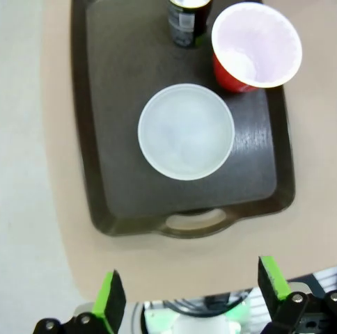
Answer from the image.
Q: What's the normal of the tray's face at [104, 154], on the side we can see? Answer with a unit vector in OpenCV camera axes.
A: (-0.03, 0.07, -1.00)
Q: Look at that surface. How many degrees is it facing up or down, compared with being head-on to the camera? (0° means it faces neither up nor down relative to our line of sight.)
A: Down by 1°
